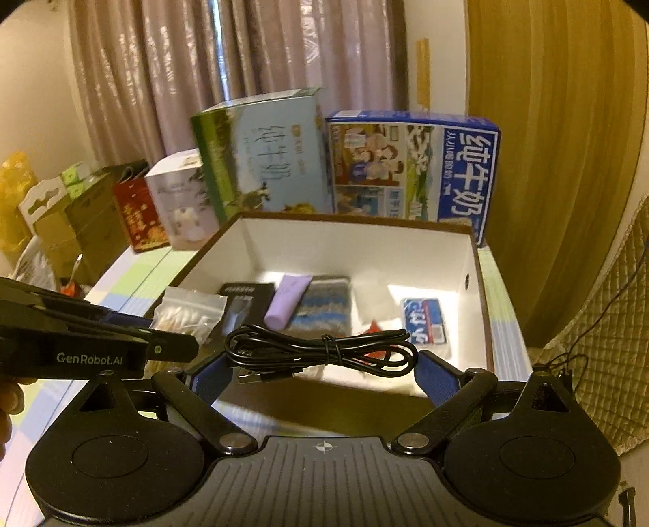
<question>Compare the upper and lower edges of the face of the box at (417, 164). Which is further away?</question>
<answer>Lower.</answer>
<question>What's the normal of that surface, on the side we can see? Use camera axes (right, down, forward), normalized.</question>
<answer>[-0.23, 0.60, -0.77]</answer>
